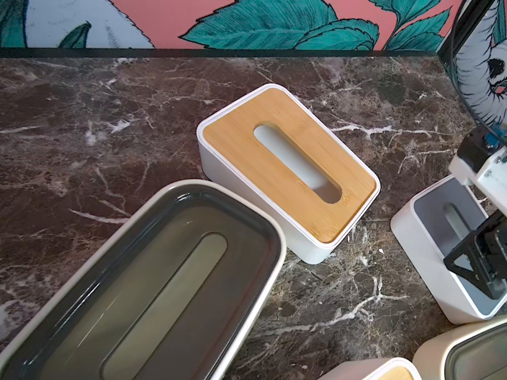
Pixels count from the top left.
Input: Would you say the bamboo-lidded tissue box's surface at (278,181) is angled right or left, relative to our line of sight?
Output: right
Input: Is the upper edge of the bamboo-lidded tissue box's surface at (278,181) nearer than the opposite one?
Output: no
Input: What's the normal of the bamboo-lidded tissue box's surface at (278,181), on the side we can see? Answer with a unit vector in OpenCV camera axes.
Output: [0.09, -0.48, -0.87]
